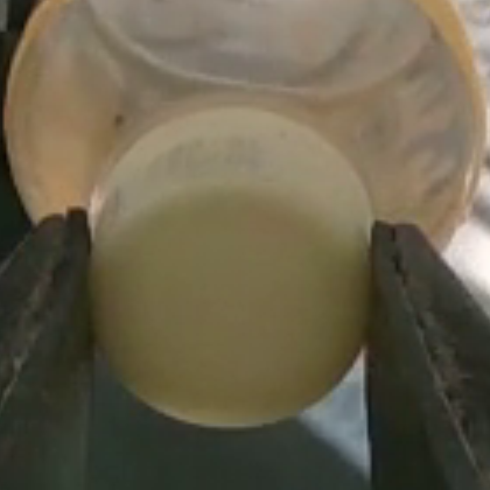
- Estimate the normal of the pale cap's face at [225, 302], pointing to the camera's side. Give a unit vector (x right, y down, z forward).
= (0.04, 0.34, -0.94)
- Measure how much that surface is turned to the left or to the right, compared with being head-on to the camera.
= right by 1 degree
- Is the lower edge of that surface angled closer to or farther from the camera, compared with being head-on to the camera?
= farther
